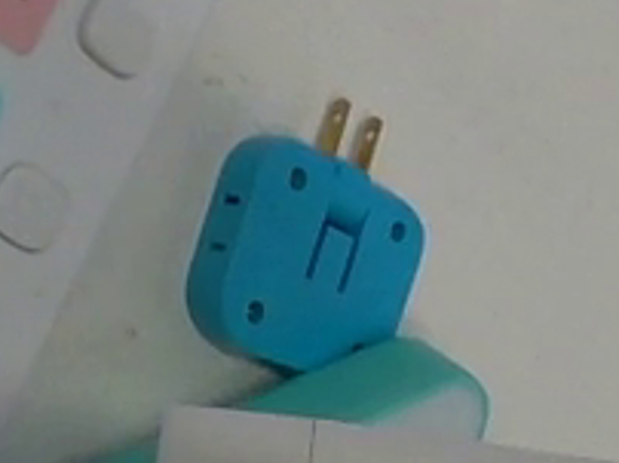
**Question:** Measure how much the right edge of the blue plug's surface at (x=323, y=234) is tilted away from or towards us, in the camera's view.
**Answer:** 39° away from us.

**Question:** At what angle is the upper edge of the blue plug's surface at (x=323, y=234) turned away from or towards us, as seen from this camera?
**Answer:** 6° towards us.

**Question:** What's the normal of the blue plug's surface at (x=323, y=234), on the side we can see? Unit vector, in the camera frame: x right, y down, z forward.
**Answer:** x=0.62, y=0.08, z=-0.78

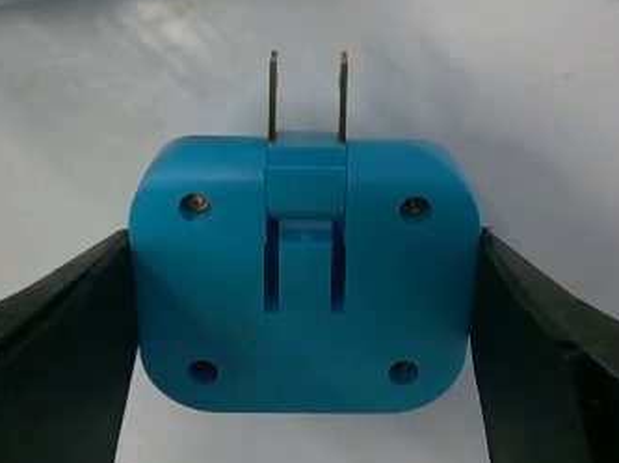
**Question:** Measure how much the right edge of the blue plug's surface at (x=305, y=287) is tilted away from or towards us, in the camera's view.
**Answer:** 1° towards us.

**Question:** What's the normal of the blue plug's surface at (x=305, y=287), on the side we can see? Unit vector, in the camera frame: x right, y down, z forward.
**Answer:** x=-0.02, y=0.42, z=-0.91

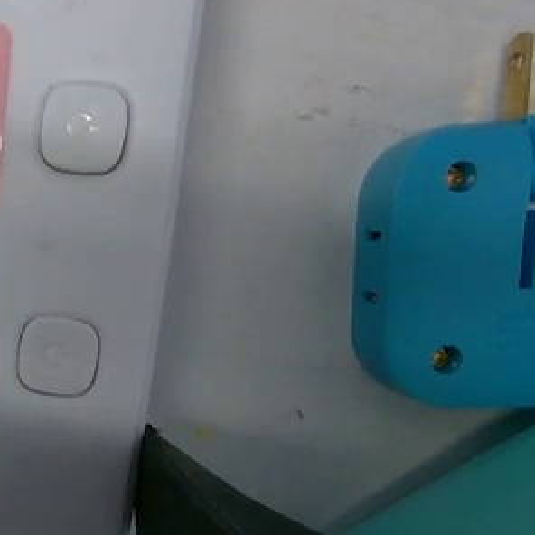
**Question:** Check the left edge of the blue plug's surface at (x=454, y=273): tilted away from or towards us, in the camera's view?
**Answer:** Towards us.

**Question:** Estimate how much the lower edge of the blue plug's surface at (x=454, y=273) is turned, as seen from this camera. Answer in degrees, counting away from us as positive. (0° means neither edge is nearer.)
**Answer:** 6

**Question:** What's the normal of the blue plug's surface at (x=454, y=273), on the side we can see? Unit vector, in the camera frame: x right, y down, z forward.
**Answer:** x=0.24, y=0.07, z=-0.97

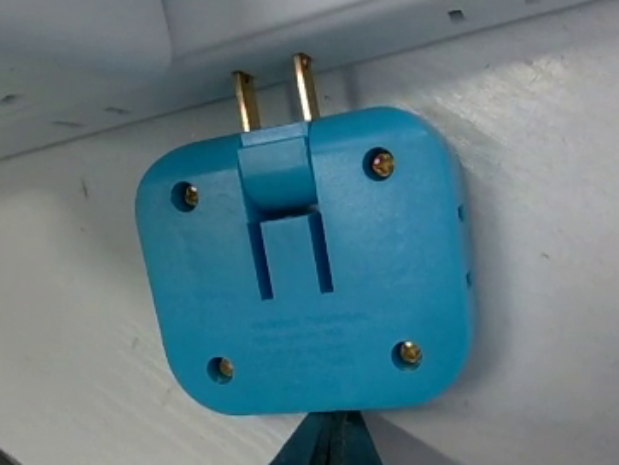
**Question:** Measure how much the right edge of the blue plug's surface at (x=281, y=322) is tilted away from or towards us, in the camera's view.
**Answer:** 21° towards us.

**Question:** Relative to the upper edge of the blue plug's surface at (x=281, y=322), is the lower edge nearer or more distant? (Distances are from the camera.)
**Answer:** More distant.

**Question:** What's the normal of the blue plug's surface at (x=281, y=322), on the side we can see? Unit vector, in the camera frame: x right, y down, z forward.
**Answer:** x=-0.32, y=0.13, z=-0.94

